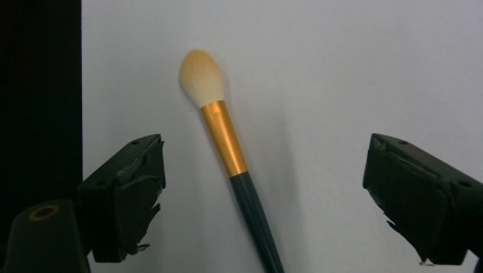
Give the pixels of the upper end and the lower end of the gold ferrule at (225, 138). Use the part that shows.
(211, 102) and (238, 174)
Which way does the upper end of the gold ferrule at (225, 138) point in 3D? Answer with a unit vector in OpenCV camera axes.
[-0.36, -0.92, 0.14]
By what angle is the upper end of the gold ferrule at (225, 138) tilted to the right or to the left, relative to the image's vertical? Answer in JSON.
{"direction": "left", "degrees": 21}
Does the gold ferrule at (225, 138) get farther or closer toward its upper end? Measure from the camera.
farther
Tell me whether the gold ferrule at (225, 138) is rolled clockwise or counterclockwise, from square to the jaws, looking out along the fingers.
CCW
